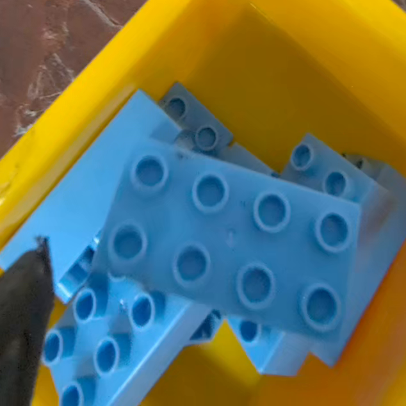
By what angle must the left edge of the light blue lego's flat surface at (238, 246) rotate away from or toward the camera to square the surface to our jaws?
turn it away from the camera by 3 degrees
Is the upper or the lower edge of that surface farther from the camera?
lower
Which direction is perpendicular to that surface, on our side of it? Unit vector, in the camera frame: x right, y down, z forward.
x=0.01, y=0.17, z=-0.99
